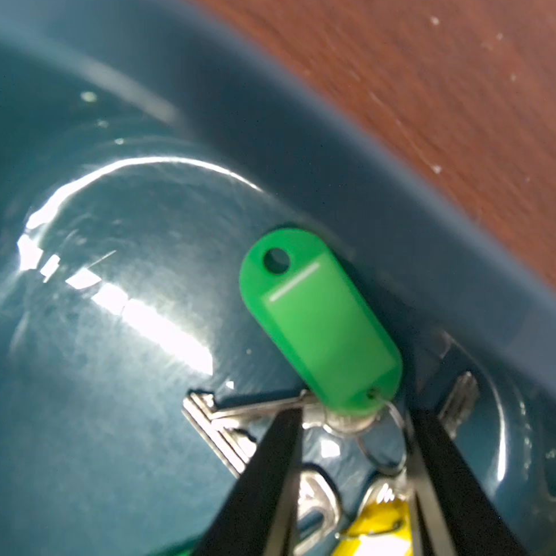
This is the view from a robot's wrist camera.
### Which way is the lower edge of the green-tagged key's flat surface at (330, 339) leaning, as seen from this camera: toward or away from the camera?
away

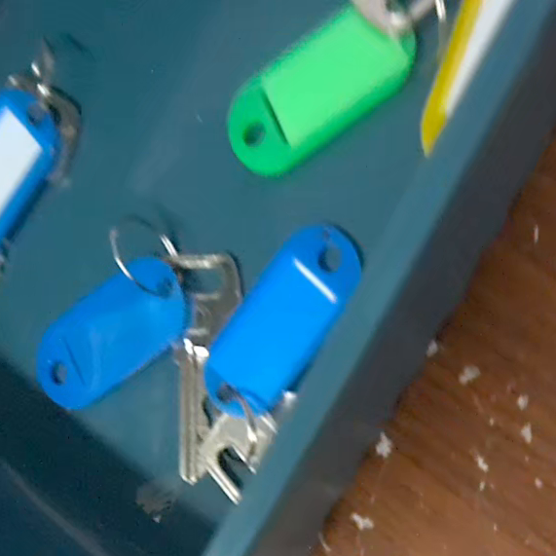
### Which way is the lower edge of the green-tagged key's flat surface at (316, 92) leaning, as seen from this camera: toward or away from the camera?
toward

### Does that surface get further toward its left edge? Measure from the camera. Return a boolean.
true

